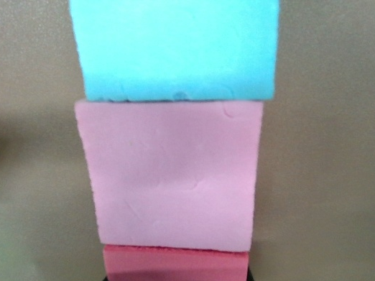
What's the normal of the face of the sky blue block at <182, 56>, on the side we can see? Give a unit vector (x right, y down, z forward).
x=-0.16, y=0.29, z=-0.94
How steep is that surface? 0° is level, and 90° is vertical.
2°
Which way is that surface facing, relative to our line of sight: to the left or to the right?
left
